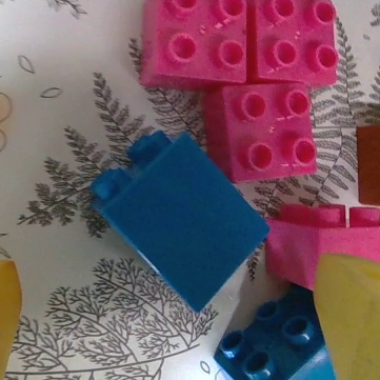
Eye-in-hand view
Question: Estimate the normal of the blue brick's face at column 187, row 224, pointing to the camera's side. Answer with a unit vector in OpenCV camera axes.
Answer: [0.31, 0.03, -0.95]

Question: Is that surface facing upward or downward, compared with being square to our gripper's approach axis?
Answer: up

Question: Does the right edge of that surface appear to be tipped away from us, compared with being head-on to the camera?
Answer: yes

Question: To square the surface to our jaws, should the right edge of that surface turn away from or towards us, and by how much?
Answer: turn it towards us by 15 degrees

